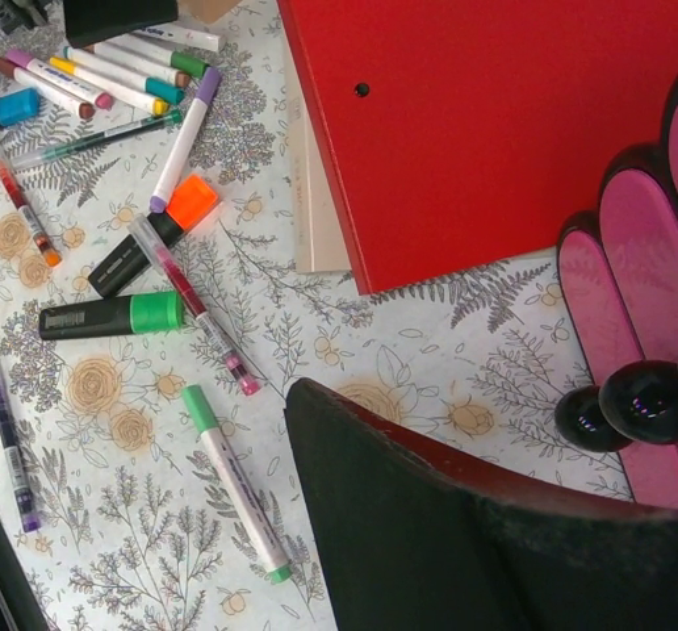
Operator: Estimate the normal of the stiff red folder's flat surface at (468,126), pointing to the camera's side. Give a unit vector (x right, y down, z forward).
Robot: (0.19, 0.04, -0.98)
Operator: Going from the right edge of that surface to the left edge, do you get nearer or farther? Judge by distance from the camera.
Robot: nearer
